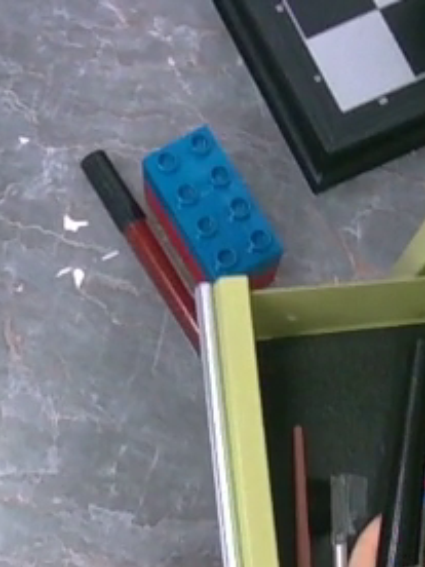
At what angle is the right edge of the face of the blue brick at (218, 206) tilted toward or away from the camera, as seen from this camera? 0°.
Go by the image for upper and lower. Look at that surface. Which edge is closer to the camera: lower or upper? Lower.
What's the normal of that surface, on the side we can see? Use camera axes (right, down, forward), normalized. (0.00, -0.30, -0.95)
